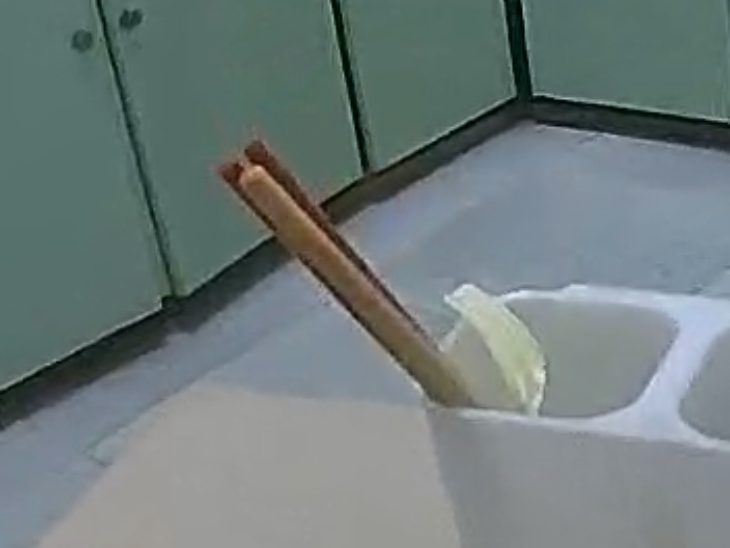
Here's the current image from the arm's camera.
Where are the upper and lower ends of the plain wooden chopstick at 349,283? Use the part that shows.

231,157 and 468,408

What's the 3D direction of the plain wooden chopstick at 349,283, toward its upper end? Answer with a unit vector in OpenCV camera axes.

(-0.58, -0.63, -0.52)

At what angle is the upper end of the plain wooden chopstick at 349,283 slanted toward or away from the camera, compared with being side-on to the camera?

toward by 32 degrees

